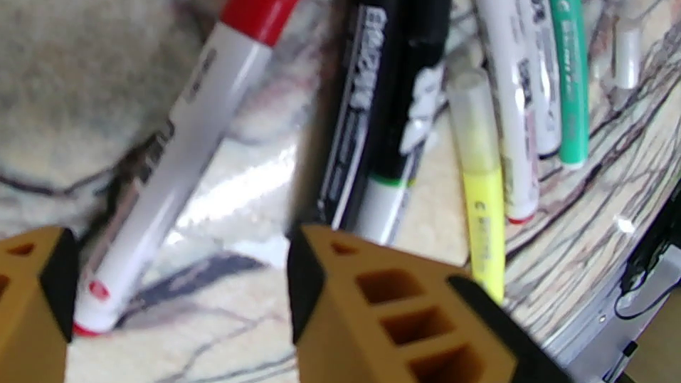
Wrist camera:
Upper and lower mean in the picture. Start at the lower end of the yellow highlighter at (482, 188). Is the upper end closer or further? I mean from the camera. Closer.
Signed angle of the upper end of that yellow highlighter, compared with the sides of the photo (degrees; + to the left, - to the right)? 6
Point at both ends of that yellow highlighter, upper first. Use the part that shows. (462, 70) and (488, 304)
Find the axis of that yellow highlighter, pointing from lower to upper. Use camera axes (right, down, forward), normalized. x=-0.29, y=-0.77, z=-0.57
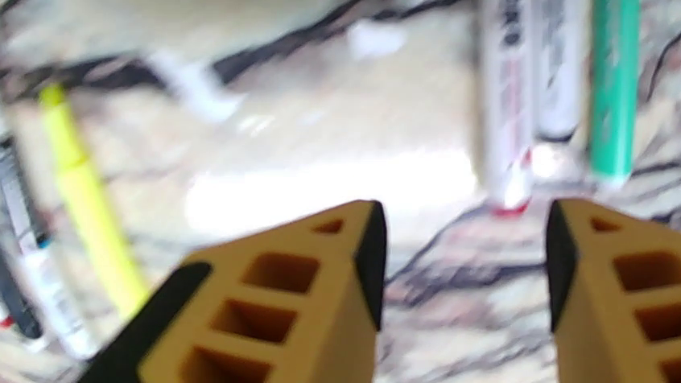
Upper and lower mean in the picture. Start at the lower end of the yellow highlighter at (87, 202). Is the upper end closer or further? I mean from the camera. Closer.
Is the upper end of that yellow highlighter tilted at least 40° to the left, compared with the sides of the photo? No.
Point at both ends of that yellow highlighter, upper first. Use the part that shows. (47, 85) and (142, 312)
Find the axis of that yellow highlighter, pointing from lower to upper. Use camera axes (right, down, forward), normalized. x=-0.21, y=-0.87, z=-0.45
